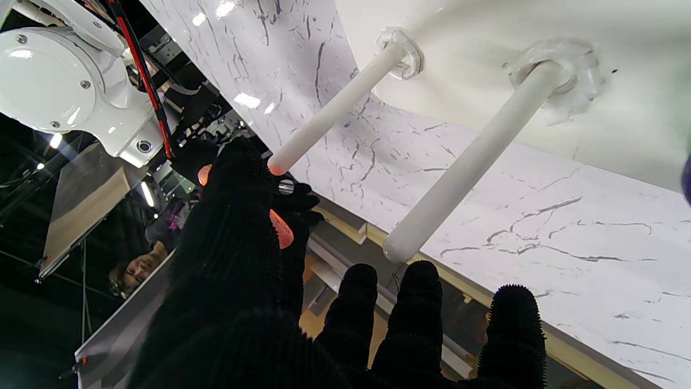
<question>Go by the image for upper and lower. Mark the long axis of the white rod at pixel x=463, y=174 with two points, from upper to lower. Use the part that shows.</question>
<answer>x=559, y=64 and x=388, y=258</answer>
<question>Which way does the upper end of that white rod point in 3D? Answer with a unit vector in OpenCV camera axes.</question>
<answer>x=0.68, y=-0.71, z=0.17</answer>
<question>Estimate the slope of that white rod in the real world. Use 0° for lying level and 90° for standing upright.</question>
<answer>87°.</answer>
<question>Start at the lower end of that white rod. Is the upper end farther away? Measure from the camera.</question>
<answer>Yes.</answer>
